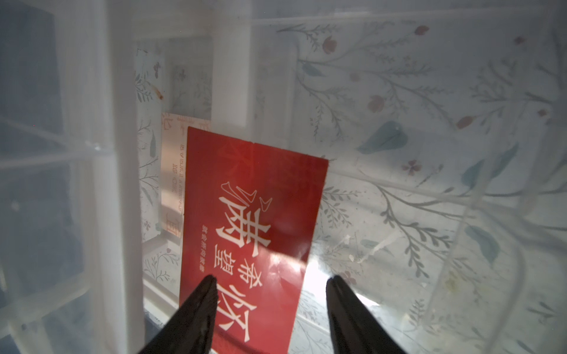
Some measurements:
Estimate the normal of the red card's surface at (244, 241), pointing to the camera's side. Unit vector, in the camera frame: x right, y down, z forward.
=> x=-0.41, y=0.14, z=-0.90
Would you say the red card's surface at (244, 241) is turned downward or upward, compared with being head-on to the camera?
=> downward
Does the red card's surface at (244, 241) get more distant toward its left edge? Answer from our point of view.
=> yes
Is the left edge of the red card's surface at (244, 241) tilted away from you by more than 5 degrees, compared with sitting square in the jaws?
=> yes
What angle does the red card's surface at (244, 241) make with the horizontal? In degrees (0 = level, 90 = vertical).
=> 1 degree
